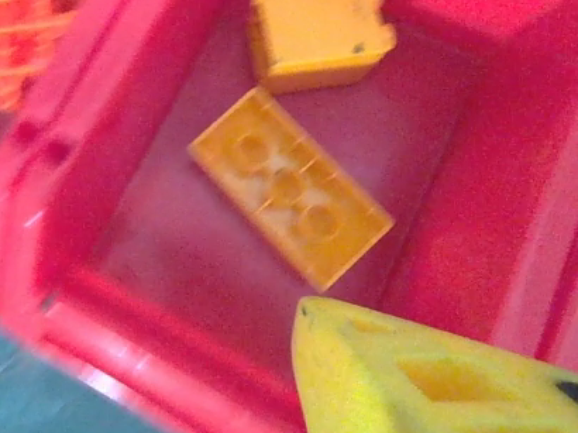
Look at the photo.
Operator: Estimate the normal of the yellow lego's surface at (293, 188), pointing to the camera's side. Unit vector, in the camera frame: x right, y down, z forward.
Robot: x=0.16, y=-0.04, z=-0.99
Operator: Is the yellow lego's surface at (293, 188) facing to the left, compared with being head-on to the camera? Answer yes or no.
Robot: No
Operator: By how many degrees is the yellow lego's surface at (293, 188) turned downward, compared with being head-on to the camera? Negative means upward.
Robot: -5
